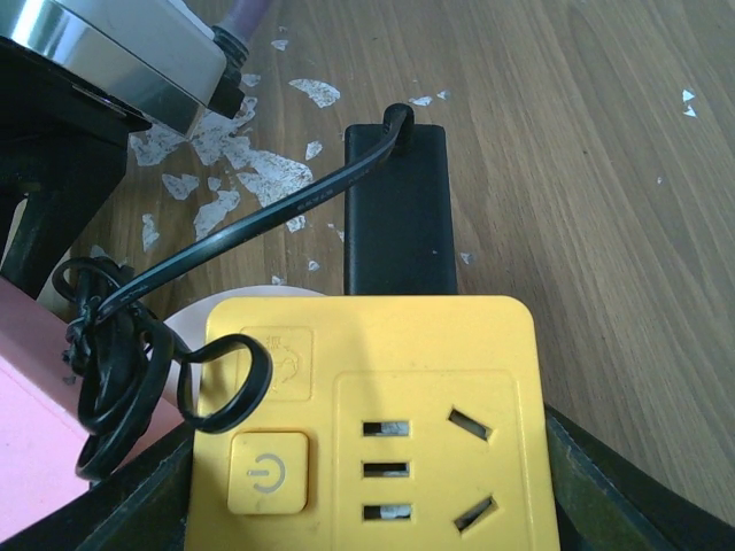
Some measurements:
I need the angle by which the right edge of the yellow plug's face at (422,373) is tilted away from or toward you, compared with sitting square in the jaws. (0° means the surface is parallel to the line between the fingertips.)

2° away from me

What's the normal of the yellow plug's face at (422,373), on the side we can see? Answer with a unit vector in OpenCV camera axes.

(0.02, -0.29, -0.96)

